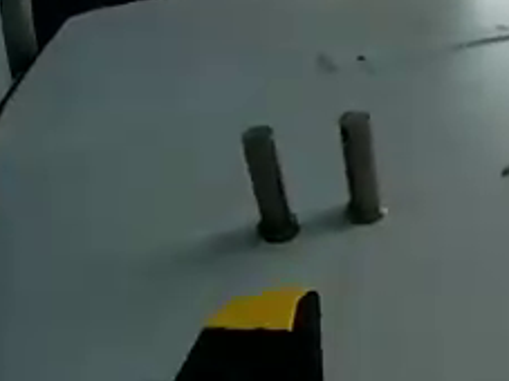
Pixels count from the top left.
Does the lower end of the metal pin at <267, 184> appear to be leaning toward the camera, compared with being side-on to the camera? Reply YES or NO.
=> NO
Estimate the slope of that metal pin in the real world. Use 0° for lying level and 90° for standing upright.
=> 87 degrees
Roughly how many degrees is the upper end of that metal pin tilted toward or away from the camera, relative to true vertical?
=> 3 degrees away
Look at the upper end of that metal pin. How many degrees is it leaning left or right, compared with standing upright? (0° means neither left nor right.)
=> 0 degrees
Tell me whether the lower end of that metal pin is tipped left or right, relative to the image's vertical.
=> Right
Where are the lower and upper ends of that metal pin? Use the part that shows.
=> <283, 241> and <255, 127>
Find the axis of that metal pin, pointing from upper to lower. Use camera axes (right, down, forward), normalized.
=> (0.21, 0.84, 0.50)
